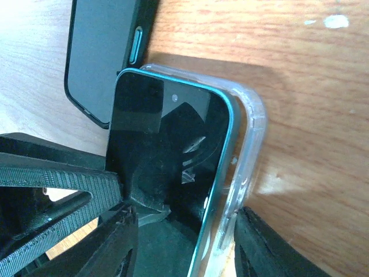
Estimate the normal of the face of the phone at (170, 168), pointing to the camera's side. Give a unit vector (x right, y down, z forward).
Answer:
[-0.58, 0.09, -0.81]
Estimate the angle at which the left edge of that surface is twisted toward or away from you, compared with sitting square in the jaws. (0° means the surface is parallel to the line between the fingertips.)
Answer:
away from me by 35°
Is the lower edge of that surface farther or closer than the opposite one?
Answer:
farther
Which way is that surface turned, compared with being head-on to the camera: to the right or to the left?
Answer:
to the left
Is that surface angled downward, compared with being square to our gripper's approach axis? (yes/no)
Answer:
no
